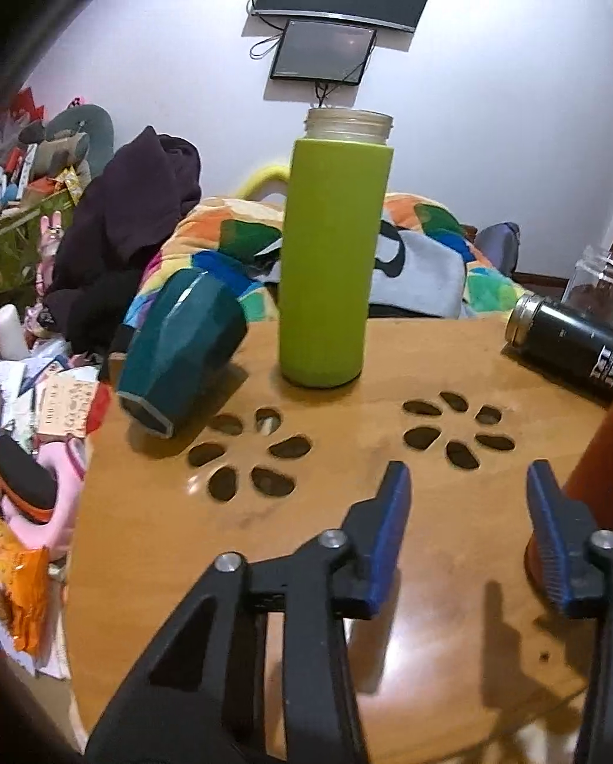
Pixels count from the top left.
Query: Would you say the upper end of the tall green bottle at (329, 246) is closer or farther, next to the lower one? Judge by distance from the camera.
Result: closer
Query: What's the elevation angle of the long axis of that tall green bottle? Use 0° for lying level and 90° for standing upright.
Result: 88 degrees
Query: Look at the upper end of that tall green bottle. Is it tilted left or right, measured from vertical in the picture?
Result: right
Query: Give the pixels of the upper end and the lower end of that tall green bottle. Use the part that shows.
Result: (357, 109) and (317, 387)
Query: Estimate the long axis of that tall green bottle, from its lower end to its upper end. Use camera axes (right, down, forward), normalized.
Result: x=0.01, y=-0.80, z=-0.60
